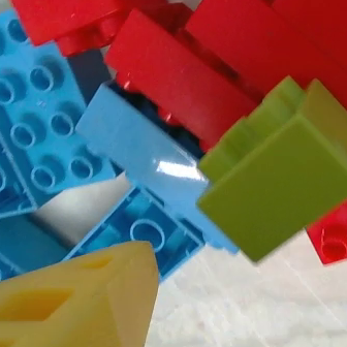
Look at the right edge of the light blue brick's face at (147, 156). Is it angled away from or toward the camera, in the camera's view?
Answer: toward
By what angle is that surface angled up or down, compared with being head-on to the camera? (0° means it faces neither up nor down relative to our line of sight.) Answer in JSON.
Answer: {"direction": "down", "degrees": 25}
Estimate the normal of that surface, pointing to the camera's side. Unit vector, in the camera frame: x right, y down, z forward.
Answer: [-0.41, 0.42, -0.81]
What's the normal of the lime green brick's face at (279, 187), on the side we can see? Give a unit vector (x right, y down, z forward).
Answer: [-0.41, 0.43, -0.80]
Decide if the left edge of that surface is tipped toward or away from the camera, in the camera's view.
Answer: away
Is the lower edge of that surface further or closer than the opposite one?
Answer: further
